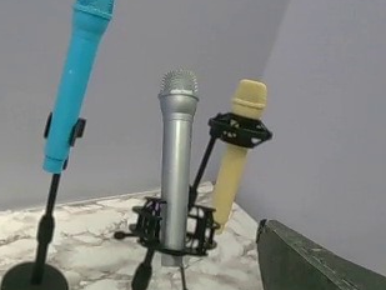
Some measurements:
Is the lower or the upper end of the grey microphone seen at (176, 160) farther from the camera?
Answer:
the upper end
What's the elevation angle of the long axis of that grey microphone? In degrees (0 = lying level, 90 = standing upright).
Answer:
49 deg
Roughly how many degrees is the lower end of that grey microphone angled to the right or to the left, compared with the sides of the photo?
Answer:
to the left by 2 deg
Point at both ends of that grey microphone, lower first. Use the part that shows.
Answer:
(172, 249) and (179, 70)
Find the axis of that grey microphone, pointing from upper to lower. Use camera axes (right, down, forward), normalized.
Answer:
x=-0.03, y=0.98, z=-0.21
